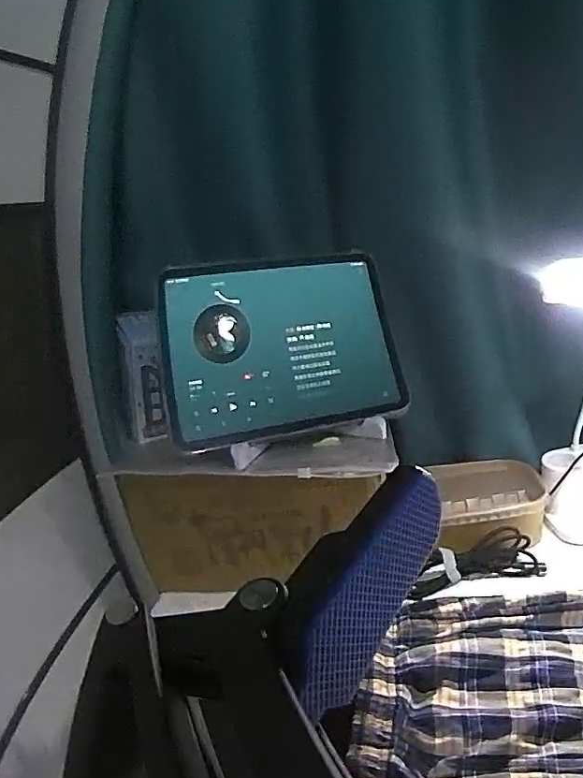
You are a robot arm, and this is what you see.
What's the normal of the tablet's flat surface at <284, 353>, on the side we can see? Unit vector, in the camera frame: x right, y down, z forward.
[0.06, -0.33, -0.94]
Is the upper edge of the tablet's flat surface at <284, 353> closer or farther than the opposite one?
farther
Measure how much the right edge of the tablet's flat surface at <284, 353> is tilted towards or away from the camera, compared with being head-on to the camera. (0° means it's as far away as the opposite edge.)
4 deg away from the camera
